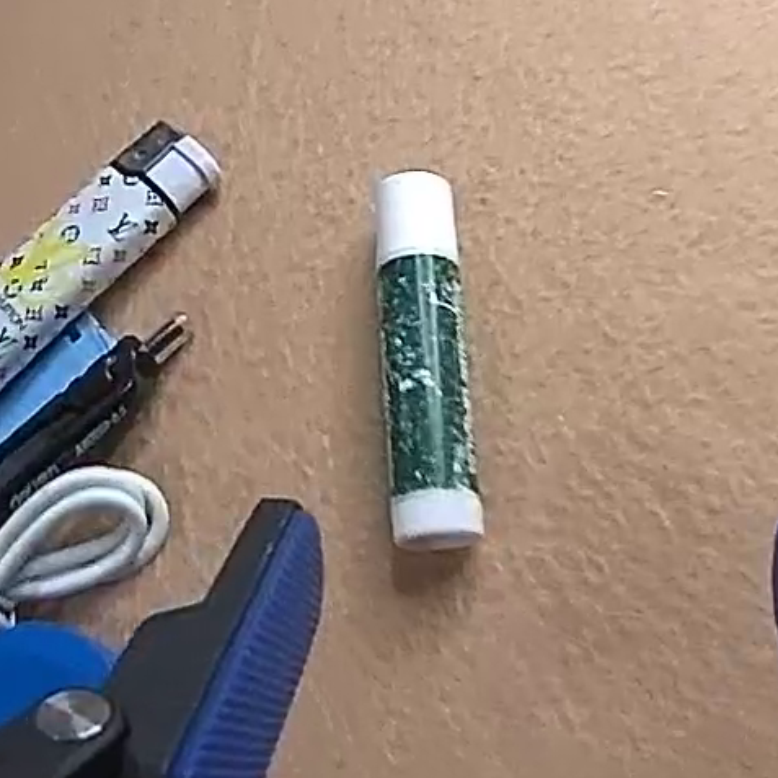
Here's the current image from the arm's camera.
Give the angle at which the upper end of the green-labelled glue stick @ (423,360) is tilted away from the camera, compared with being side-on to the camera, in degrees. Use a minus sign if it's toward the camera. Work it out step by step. Ends: upper (411,171); lower (439,549)
Axis, lower to upper (right, down, forward): (-0.05, -0.93, 0.36)
Result: 24
